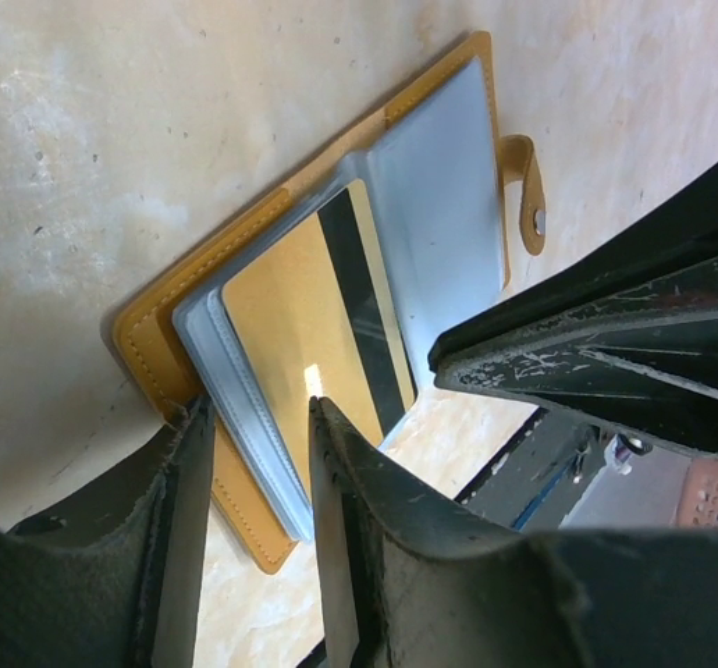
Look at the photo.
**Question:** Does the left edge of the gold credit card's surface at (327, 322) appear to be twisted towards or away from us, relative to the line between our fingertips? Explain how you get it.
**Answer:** Normal (right, down, forward): (0.78, 0.23, -0.59)
Line between the fingertips: (0.99, 0.00, 0.17)
Result: Towards

